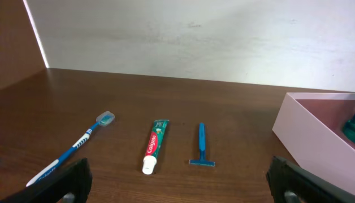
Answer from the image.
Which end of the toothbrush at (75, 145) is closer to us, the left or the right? Left
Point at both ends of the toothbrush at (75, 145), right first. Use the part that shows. (111, 112) and (29, 188)
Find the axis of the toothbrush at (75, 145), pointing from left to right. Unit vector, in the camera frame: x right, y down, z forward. x=0.26, y=-0.48, z=0.84
